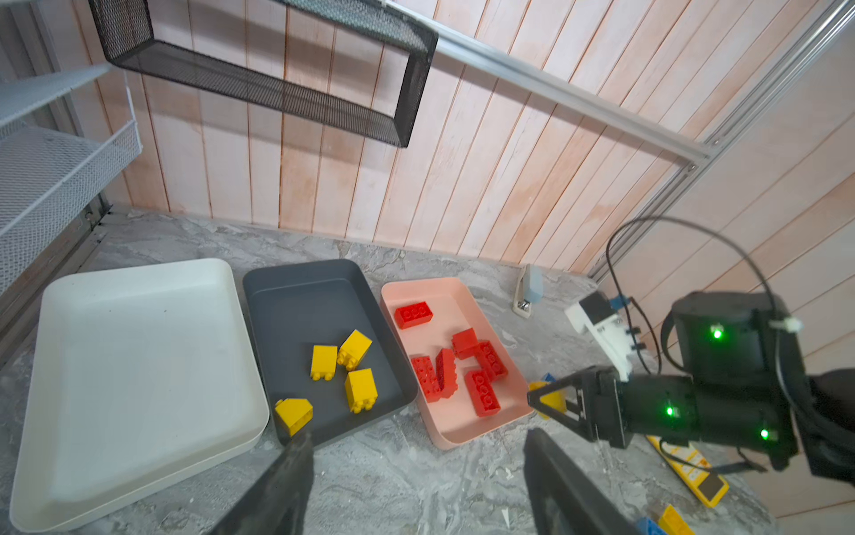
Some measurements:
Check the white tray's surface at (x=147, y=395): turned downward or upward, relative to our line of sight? up
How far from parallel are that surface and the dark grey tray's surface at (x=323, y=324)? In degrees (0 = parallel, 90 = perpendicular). 1 degree
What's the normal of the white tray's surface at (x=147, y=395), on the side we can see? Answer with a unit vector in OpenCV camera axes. x=0.33, y=-0.71, z=-0.62
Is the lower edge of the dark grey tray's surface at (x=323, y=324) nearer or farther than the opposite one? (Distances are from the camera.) nearer
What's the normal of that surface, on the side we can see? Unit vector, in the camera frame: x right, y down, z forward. x=0.34, y=-0.72, z=-0.60
